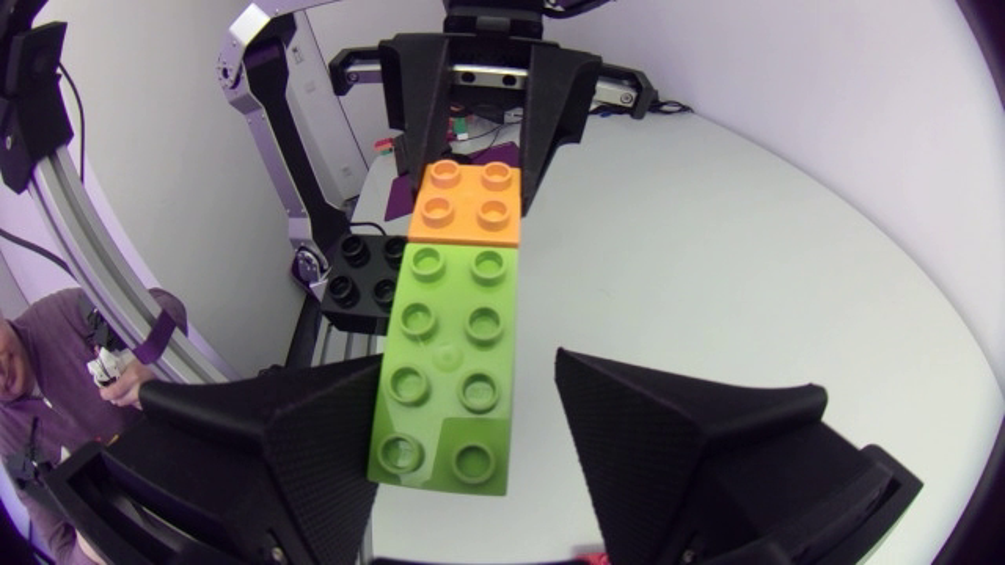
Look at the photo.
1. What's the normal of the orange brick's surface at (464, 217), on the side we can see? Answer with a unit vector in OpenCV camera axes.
(0.06, -0.41, -0.91)
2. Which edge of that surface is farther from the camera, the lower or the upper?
Upper.
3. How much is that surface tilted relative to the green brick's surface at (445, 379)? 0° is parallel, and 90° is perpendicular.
4 degrees.
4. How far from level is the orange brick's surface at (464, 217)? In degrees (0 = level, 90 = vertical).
29 degrees.
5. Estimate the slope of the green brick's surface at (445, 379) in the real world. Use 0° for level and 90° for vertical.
29 degrees.
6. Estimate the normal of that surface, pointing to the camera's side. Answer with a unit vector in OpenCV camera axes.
(0.01, -0.38, -0.93)
